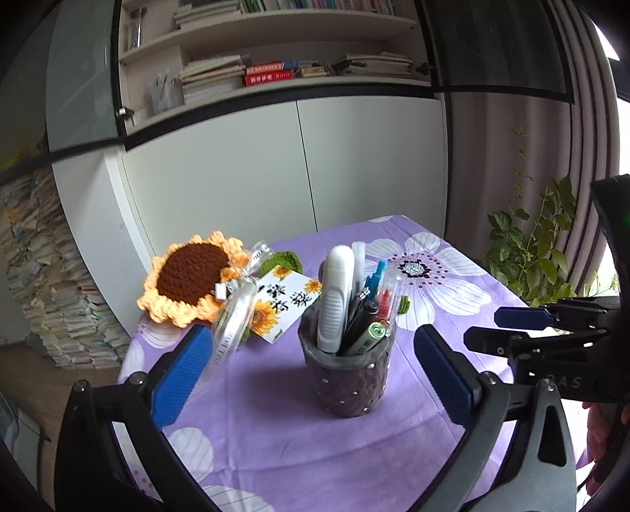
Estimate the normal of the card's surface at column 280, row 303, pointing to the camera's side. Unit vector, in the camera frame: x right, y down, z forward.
[-0.08, -0.80, -0.60]
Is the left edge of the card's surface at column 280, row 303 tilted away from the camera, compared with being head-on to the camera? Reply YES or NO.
YES
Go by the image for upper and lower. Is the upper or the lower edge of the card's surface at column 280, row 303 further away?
the upper edge
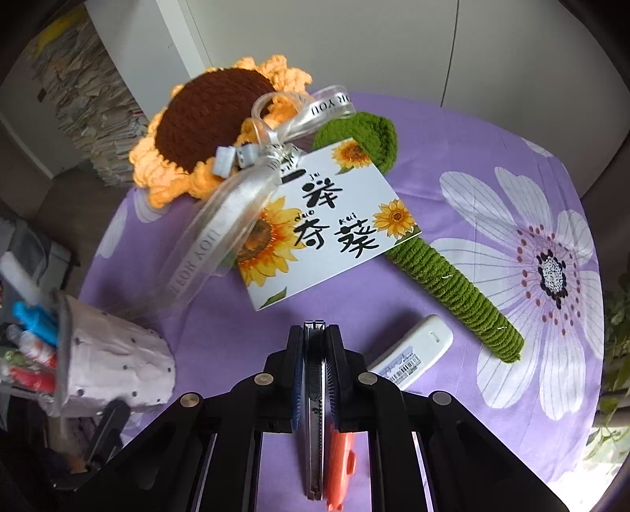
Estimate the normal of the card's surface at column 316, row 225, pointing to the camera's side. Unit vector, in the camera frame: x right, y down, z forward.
[-0.11, -0.31, -0.94]
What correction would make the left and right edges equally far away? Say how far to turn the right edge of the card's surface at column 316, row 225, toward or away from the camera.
turn it away from the camera by 7 degrees
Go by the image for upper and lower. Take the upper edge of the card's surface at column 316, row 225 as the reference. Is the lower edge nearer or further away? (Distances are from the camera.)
nearer
